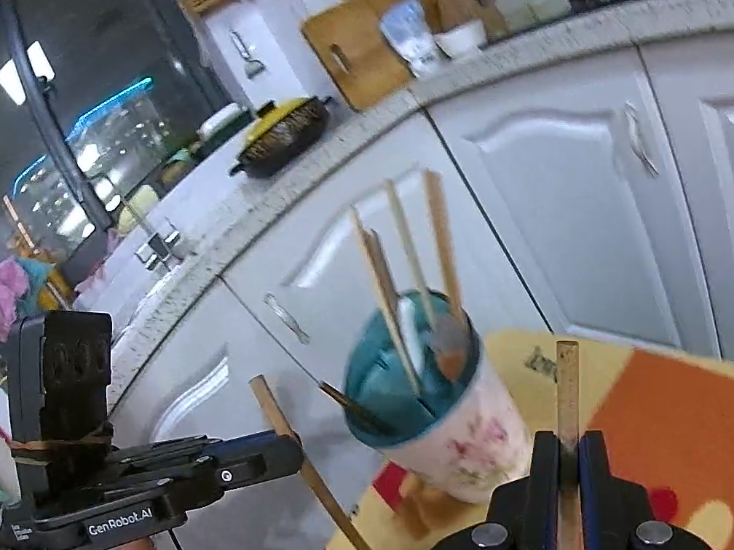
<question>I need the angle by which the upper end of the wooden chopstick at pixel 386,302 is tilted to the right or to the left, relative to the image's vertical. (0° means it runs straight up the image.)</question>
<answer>17 deg to the left</answer>
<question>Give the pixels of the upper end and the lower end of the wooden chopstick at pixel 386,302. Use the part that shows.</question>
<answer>359,205 and 418,397</answer>
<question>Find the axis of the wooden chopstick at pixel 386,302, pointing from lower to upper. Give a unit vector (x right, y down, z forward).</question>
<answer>(-0.30, -0.95, -0.04)</answer>
